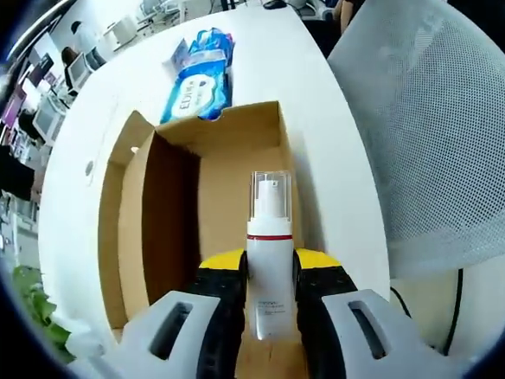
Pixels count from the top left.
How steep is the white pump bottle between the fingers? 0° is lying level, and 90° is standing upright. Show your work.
Ends: upper (270, 171); lower (272, 340)
Axis, lower to upper (right, down, forward): (0.01, -0.98, 0.20)
Up: (-0.16, -0.28, -0.95)
Result: 5°
